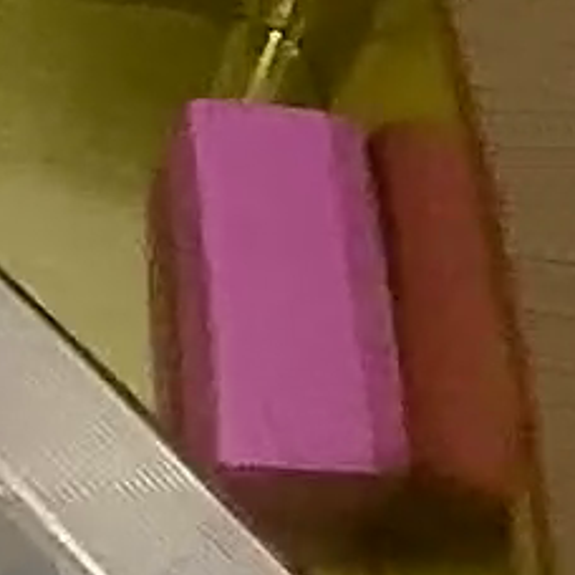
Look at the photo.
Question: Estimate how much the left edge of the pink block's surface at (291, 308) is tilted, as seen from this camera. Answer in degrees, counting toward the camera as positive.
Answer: 20

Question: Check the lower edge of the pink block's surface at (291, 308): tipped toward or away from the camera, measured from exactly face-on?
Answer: toward

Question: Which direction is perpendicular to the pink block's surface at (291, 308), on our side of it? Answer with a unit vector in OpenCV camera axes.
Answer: [0.29, -0.52, -0.80]

